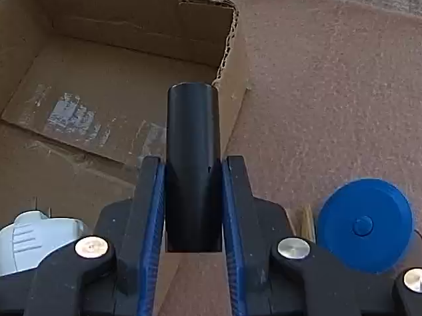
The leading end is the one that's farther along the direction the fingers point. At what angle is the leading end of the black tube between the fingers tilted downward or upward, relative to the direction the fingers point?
47 degrees upward
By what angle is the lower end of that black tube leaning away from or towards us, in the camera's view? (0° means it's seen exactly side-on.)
14 degrees towards us
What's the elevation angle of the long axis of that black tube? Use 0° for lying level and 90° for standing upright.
7 degrees
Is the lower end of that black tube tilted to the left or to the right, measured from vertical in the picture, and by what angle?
2 degrees to the right
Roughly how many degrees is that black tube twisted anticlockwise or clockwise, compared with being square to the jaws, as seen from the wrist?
2 degrees anticlockwise
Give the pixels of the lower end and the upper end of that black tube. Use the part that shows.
195,252 and 190,82
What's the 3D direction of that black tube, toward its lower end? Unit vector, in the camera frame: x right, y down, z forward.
x=0.04, y=0.96, z=-0.26
